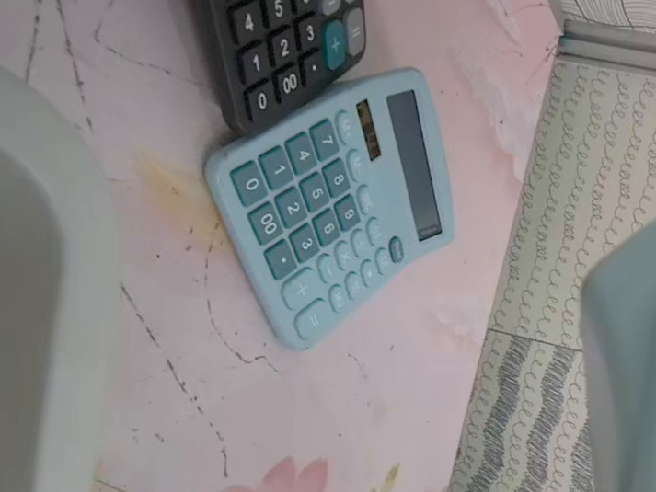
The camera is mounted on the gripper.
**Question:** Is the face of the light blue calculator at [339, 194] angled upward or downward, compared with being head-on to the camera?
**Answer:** Downward.

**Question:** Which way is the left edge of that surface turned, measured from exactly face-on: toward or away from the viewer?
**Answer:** Toward the viewer.

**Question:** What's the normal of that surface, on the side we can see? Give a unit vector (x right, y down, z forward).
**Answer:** x=0.70, y=0.23, z=-0.67

